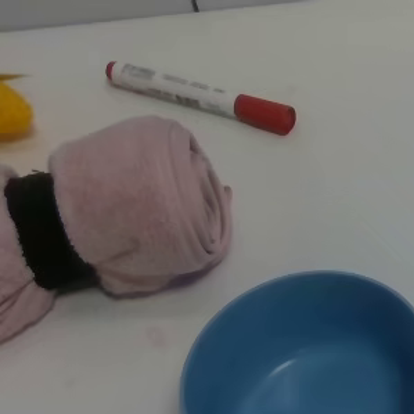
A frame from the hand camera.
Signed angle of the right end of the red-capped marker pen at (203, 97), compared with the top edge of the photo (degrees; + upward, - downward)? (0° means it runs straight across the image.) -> -15
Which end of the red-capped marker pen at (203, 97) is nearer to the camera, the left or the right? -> the right end
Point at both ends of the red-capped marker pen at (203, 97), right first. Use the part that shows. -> (295, 122) and (105, 70)
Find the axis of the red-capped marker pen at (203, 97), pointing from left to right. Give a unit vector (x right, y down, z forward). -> x=0.79, y=0.24, z=-0.57
